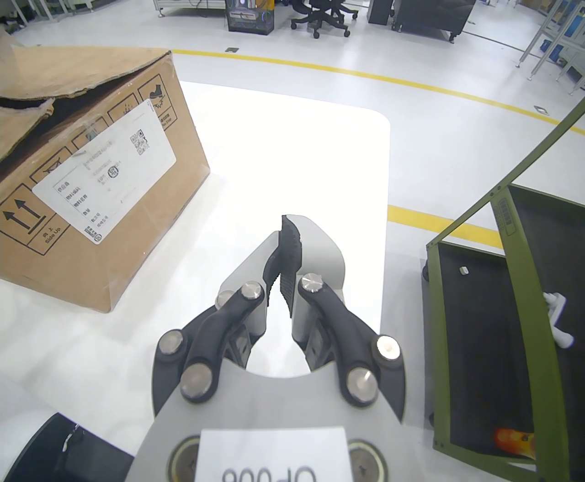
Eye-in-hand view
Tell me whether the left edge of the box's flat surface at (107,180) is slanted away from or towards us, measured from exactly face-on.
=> towards us
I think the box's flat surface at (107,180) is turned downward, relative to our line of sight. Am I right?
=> yes
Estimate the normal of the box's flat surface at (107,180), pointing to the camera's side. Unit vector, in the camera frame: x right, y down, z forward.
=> [0.94, 0.31, -0.12]
